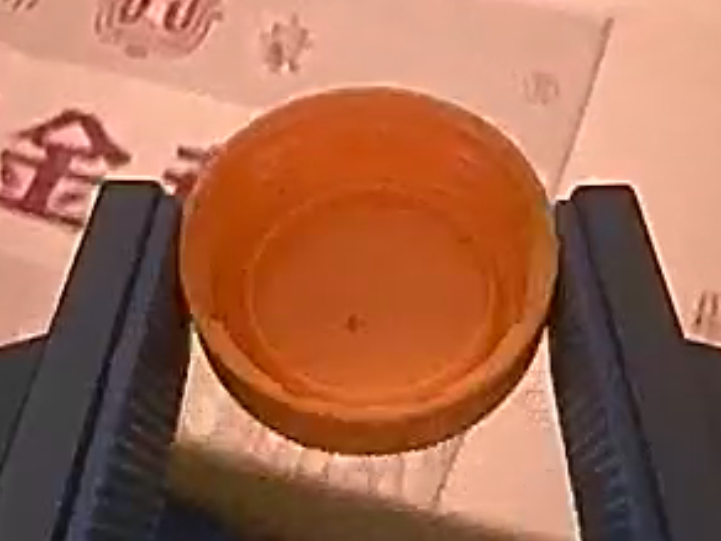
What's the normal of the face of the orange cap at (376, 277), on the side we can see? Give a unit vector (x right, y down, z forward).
x=-0.10, y=-0.24, z=-0.97
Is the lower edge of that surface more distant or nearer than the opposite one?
nearer
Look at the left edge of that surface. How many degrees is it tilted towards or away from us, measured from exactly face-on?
5° away from us
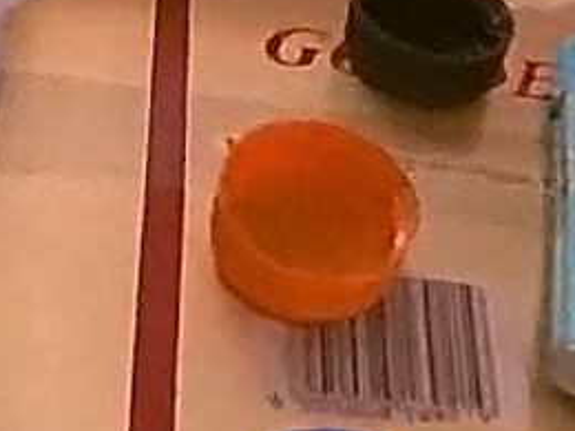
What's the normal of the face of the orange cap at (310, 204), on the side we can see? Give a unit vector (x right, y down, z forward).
x=0.23, y=-0.43, z=-0.87
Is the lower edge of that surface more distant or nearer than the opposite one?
nearer
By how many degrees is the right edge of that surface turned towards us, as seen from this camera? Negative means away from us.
-16
